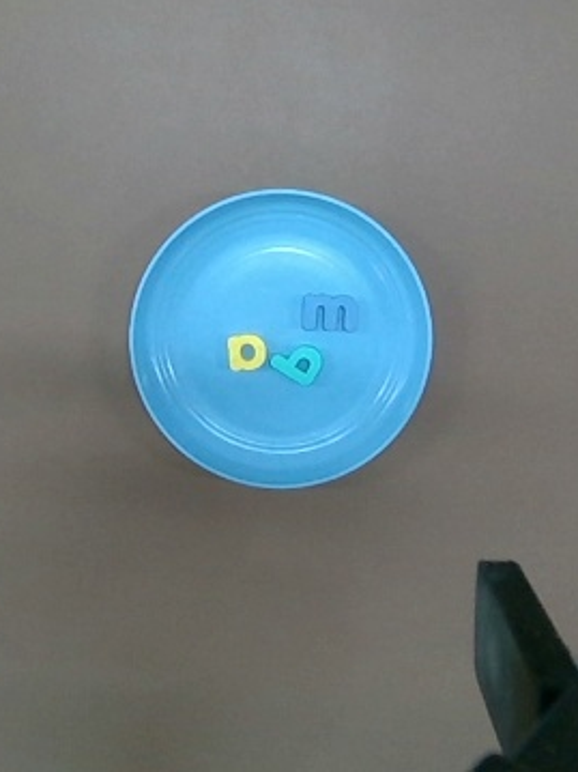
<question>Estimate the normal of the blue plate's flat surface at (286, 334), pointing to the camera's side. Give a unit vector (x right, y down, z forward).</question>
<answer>x=0.03, y=0.21, z=-0.98</answer>
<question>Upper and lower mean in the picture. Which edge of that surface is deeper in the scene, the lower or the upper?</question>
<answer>the lower edge</answer>
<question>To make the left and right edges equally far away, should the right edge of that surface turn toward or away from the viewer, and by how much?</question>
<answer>turn it 2 degrees toward the viewer</answer>
